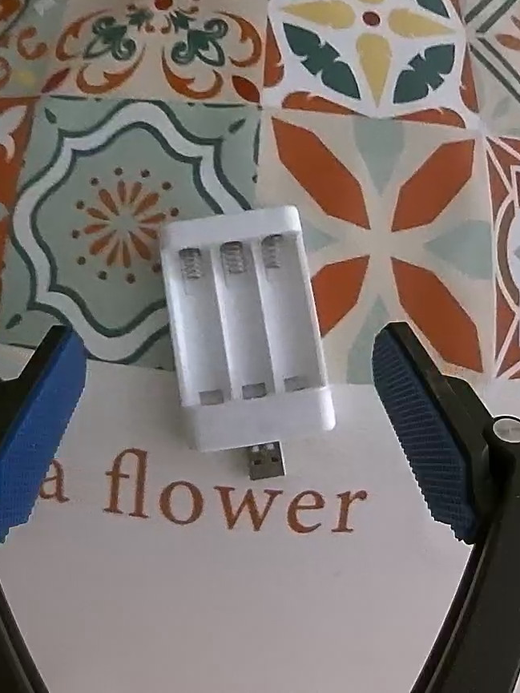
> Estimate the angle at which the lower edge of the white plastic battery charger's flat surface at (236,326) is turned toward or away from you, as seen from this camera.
0 degrees.
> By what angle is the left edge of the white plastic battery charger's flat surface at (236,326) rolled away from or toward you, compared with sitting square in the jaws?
Away by 3 degrees.
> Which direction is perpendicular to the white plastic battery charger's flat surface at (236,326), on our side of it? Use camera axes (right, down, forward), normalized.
x=0.01, y=0.05, z=-1.00
